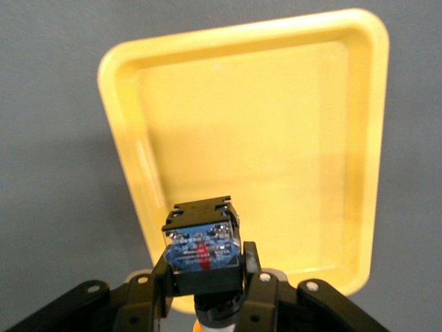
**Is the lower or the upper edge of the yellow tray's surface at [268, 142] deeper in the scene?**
the lower edge

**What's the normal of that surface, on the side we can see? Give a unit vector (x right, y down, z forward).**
(0.01, 0.37, -0.93)

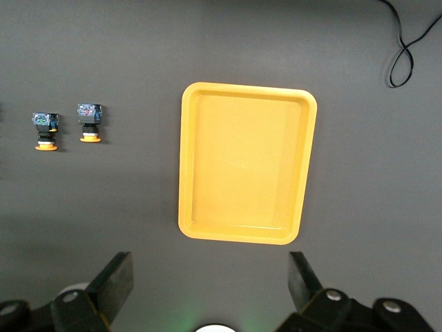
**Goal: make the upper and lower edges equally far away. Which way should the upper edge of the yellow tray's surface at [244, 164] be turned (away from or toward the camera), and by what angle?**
turn it 14° away from the camera

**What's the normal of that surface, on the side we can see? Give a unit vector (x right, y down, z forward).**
(-0.03, 0.24, -0.97)

